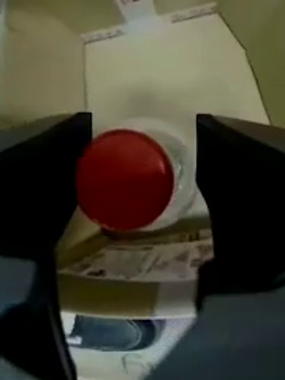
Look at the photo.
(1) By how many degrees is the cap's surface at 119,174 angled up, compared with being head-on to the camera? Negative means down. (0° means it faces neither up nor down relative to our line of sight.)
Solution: -17
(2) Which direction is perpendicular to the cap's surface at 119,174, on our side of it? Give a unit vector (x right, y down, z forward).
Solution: [-0.02, 0.35, -0.94]
